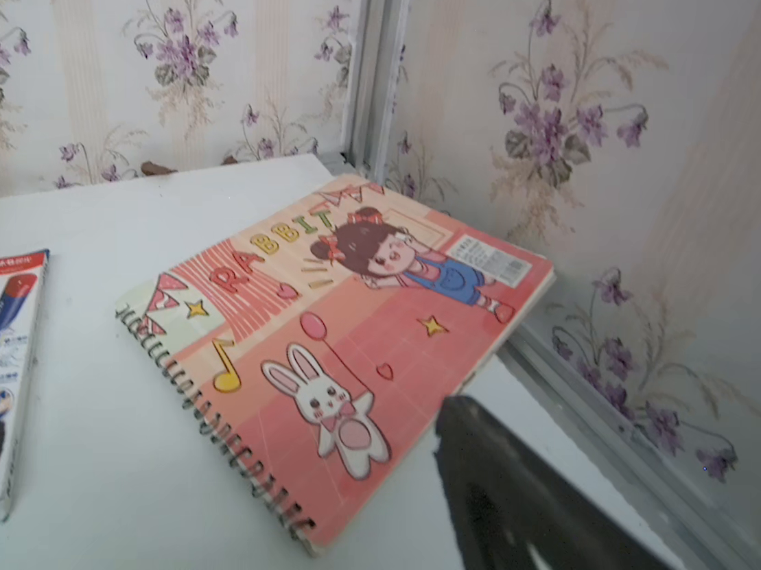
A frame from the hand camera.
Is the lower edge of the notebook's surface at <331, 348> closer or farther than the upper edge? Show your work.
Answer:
Normal (right, down, forward): [0.18, -0.76, -0.62]
Result: Closer.
